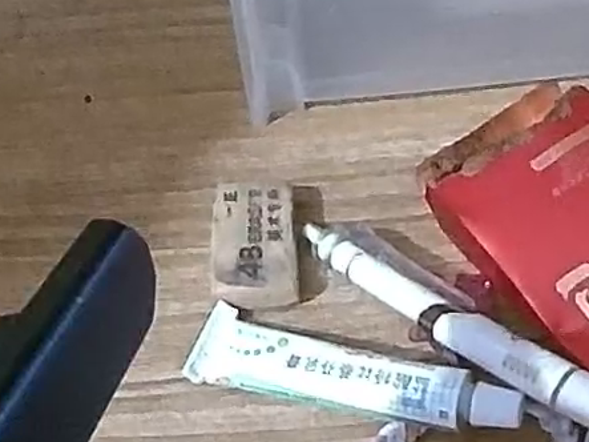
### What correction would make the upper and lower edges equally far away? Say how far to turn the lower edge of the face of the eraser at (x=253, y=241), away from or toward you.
turn it away from me by 37 degrees

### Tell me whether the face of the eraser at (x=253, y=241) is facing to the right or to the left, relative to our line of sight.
left

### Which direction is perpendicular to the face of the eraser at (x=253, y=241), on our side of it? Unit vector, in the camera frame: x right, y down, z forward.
(-0.11, -0.62, -0.78)

